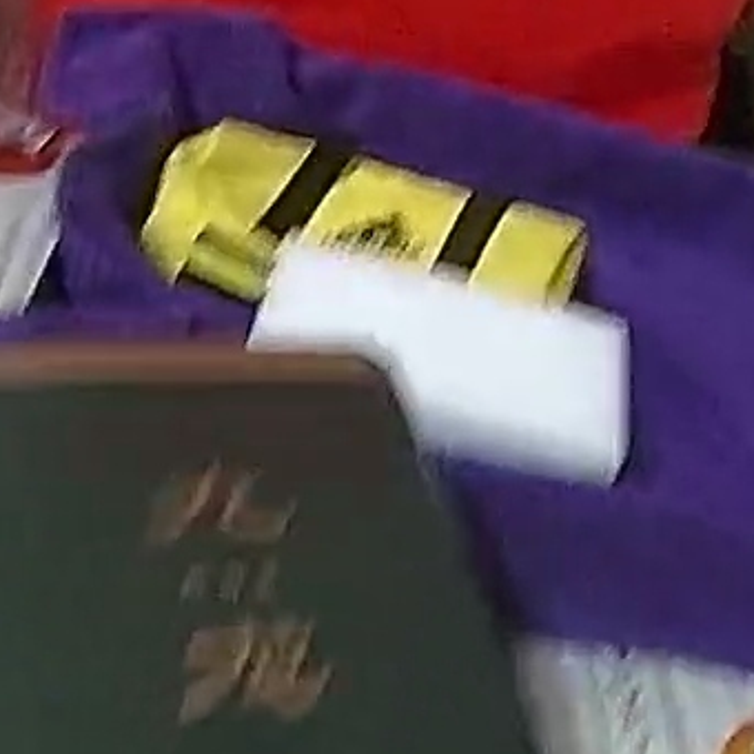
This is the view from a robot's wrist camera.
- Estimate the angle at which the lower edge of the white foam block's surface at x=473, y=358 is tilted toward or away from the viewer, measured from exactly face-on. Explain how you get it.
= Normal (right, down, forward): (0.21, -0.75, -0.63)
Result: 51° toward
